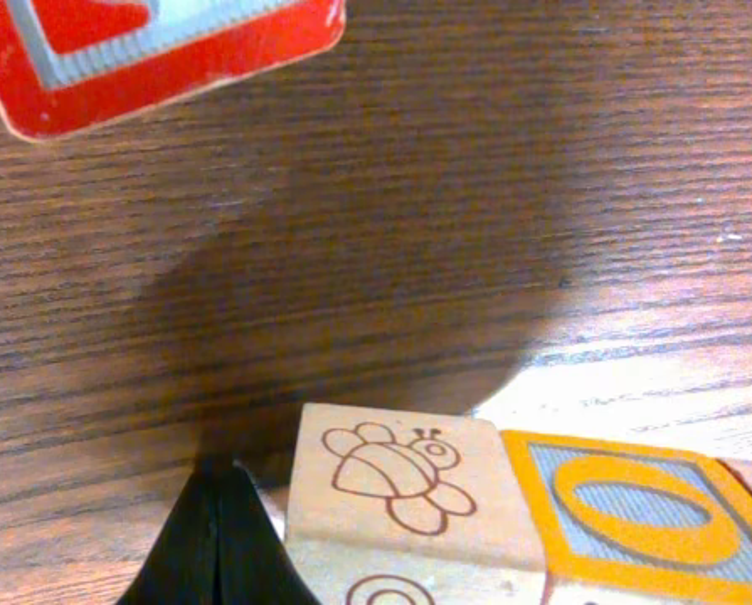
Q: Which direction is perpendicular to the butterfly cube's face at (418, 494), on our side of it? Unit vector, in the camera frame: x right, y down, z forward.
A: [0.12, -0.88, -0.45]
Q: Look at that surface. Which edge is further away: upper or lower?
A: Upper
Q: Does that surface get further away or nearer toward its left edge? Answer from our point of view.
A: Nearer
